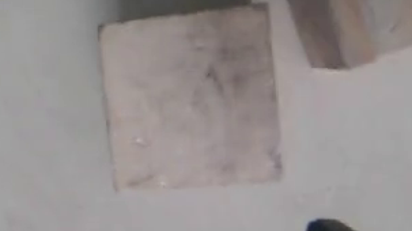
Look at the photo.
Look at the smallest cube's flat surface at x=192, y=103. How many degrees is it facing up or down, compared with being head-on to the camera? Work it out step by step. Normal (right, down, forward): x=-0.02, y=0.08, z=-1.00
Result: Down by 4°.
